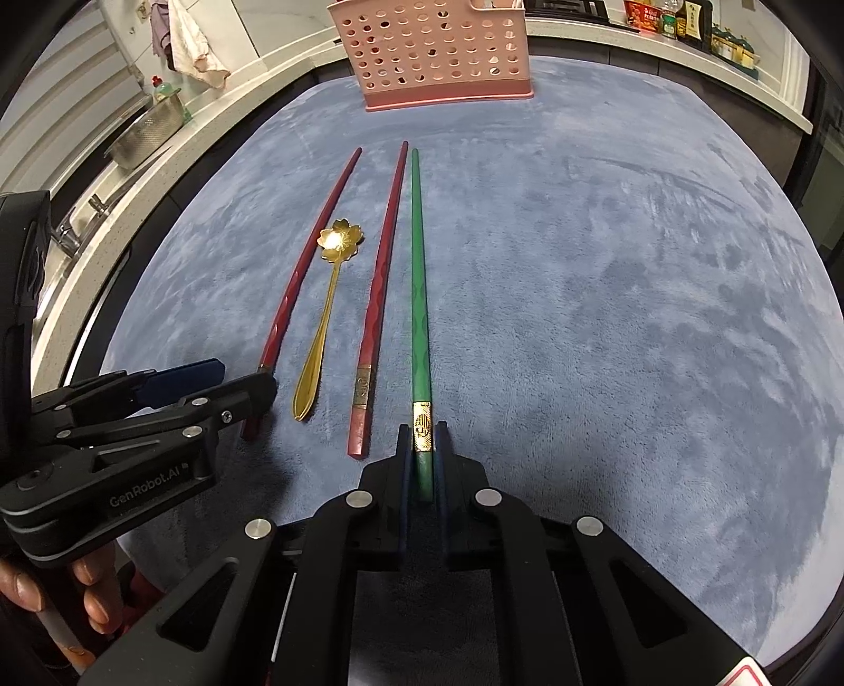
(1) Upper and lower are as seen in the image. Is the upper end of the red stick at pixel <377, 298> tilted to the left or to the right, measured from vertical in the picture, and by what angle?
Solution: 8 degrees right
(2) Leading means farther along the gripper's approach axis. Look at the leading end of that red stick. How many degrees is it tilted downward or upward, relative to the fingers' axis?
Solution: 48 degrees up
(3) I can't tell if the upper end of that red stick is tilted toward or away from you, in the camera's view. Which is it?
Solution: away
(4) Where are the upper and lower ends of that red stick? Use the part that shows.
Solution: <405, 141> and <358, 458>
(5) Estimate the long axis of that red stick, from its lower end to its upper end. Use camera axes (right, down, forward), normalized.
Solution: (0.04, -0.88, 0.48)
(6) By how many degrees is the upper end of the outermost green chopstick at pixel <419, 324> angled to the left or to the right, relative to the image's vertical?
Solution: 2 degrees left
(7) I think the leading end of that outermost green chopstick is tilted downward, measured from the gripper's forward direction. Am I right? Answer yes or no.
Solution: no
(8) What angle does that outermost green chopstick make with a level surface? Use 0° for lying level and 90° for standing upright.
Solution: 1 degree
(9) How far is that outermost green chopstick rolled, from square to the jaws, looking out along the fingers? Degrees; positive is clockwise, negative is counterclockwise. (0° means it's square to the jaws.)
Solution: -2
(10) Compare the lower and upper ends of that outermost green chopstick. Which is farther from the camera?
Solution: upper
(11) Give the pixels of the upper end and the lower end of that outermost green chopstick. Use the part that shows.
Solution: <415, 148> and <425, 502>
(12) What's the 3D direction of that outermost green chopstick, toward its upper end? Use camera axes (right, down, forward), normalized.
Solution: (-0.03, -0.87, 0.49)
